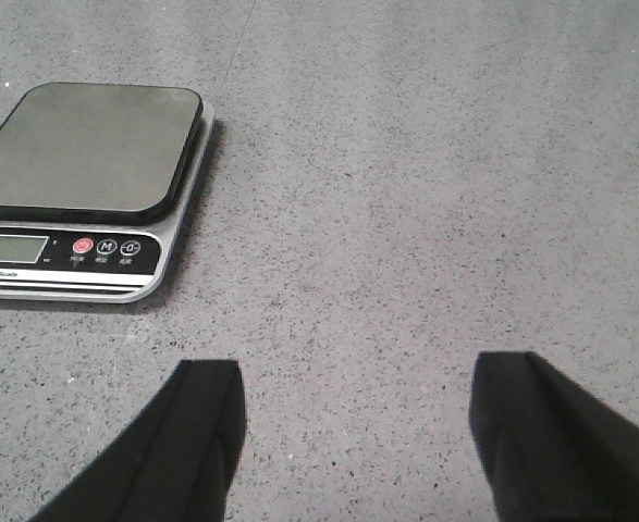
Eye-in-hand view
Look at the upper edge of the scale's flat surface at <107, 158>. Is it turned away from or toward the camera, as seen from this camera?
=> Away from the camera
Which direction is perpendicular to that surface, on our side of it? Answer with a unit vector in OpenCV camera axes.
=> [0.00, -0.64, -0.77]
